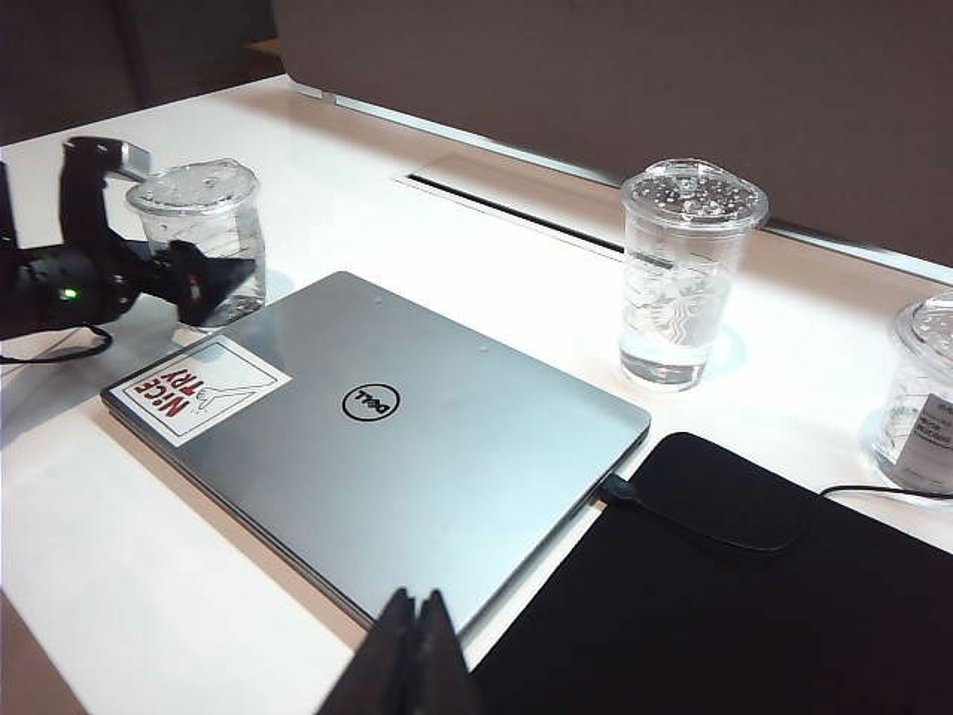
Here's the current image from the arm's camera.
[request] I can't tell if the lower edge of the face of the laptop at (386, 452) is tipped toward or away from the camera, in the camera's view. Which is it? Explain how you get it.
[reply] Normal (right, down, forward): [-0.01, -0.79, -0.61]
Result: Toward
